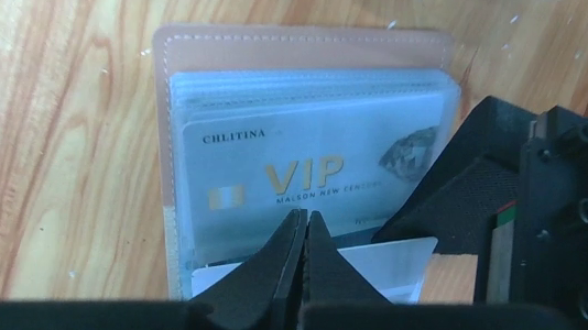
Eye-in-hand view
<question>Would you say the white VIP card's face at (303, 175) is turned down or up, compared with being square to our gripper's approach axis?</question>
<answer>Up.</answer>
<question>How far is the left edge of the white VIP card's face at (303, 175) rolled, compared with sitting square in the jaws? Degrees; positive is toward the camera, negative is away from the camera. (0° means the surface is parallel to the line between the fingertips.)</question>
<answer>21</answer>
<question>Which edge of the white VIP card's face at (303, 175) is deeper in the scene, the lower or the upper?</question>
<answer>Lower.</answer>
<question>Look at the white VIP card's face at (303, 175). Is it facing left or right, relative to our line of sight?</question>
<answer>Right.</answer>
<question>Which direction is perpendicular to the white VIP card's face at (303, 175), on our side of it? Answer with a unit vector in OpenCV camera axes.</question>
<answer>[0.31, 0.53, -0.79]</answer>
